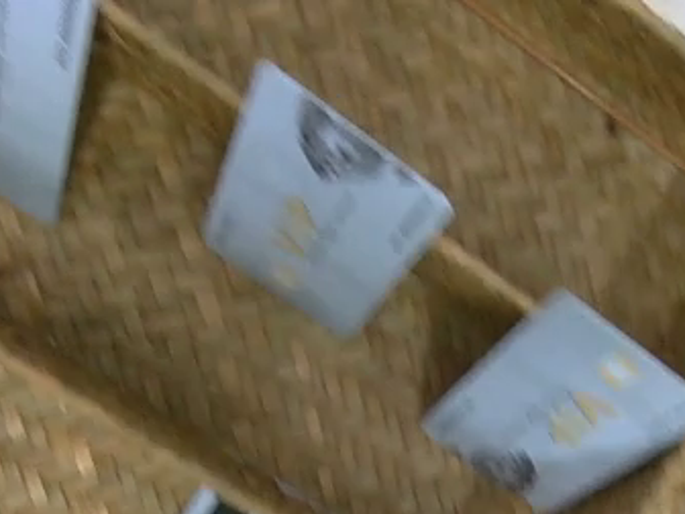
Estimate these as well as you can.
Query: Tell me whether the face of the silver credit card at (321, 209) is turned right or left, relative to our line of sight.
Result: left
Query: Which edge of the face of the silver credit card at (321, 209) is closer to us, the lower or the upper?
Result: the upper edge
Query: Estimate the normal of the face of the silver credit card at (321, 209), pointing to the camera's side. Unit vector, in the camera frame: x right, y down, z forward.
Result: (-0.48, 0.68, -0.55)
